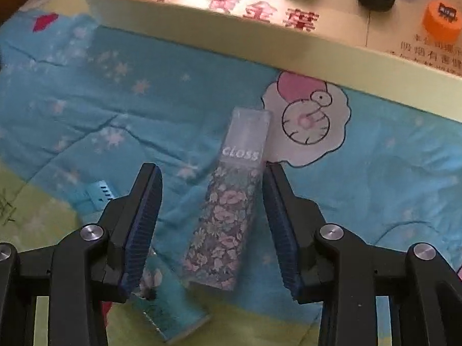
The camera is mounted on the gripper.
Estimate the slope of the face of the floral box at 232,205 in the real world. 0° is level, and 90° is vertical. 4 degrees
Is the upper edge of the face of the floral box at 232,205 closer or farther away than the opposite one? farther away
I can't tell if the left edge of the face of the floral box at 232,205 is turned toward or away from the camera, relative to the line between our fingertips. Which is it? away
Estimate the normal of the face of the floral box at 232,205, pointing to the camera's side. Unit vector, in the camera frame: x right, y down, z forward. x=-0.11, y=-0.40, z=-0.91
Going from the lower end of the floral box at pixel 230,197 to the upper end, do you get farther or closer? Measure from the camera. farther
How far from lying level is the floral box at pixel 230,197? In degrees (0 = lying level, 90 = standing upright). 1 degree
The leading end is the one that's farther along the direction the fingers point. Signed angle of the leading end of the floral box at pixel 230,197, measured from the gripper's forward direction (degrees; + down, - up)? -39
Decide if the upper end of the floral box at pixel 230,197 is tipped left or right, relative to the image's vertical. right
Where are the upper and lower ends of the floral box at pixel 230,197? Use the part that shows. 254,107 and 204,286
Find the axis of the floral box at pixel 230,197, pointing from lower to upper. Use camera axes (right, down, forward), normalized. x=0.24, y=-0.90, z=0.37
